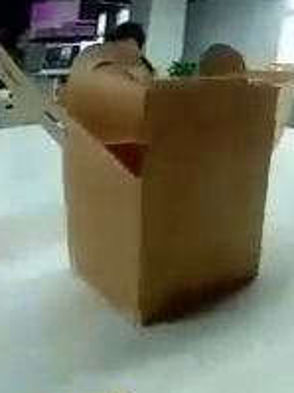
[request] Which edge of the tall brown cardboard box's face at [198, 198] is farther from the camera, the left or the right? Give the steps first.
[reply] Normal (right, down, forward): x=0.52, y=0.30, z=-0.80
Result: Right
